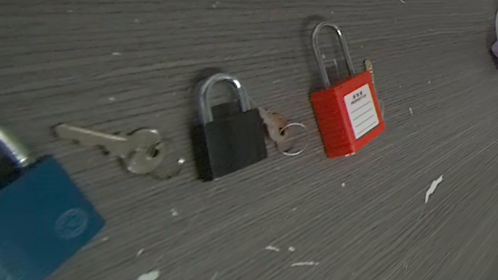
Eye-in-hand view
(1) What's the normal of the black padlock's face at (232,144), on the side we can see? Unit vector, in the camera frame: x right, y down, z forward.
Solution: (0.65, -0.13, -0.75)
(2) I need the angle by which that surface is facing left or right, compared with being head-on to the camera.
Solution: 40° right
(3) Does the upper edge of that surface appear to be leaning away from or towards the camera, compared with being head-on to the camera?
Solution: away
